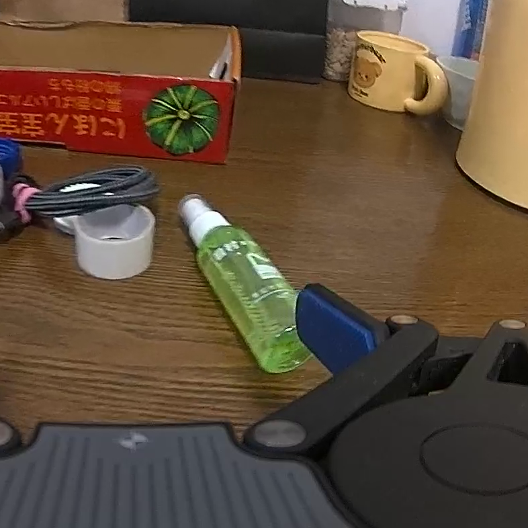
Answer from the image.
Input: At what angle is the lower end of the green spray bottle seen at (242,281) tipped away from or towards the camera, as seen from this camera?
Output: Towards the camera by 45 deg
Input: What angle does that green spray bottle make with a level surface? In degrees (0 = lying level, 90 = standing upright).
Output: 0 deg
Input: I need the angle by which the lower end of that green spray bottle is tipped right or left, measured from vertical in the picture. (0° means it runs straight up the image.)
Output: Right by 33 deg
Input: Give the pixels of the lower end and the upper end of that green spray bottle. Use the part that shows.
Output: (296,367) and (187,195)
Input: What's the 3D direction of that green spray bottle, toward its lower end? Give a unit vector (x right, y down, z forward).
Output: x=0.43, y=0.59, z=-0.68
